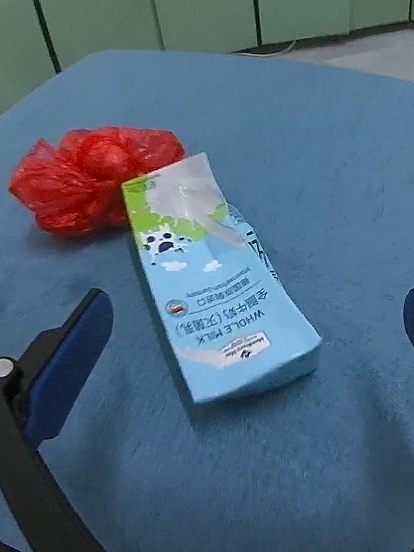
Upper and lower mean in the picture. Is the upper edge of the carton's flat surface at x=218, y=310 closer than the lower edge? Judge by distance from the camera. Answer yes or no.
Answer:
no
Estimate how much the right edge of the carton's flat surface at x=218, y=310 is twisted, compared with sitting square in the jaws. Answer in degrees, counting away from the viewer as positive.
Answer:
-7
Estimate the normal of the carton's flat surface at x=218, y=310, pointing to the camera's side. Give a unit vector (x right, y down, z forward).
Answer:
[-0.21, -0.56, -0.80]
